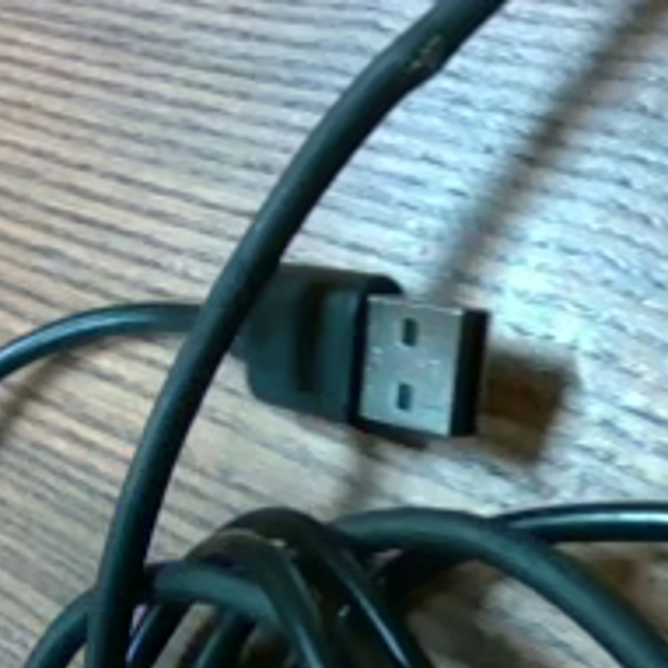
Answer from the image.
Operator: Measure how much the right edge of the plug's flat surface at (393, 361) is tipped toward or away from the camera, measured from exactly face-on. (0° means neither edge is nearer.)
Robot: 35° toward
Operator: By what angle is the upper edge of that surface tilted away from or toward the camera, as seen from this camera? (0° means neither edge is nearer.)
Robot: 0°
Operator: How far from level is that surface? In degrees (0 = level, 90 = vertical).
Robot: 14°
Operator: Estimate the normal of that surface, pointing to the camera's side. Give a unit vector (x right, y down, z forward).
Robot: x=-0.61, y=-0.01, z=-0.79
